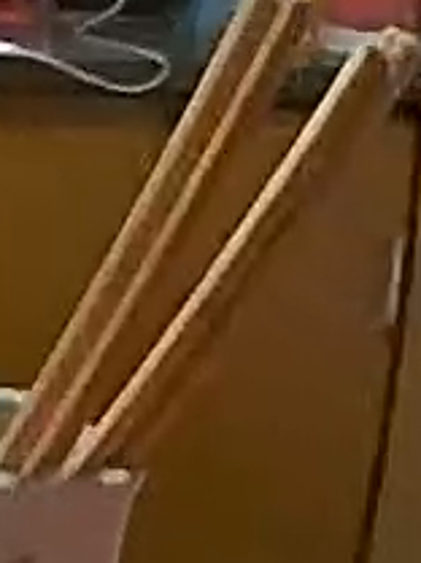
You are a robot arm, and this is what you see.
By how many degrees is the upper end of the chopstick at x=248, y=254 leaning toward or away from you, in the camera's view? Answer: Toward by 11 degrees
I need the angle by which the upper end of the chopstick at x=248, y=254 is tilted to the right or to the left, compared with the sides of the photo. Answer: Right by 34 degrees
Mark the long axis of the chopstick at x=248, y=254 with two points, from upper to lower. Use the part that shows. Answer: x=396, y=26 and x=89, y=477
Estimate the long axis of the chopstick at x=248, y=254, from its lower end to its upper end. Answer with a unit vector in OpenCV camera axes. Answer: x=0.58, y=-0.79, z=-0.21
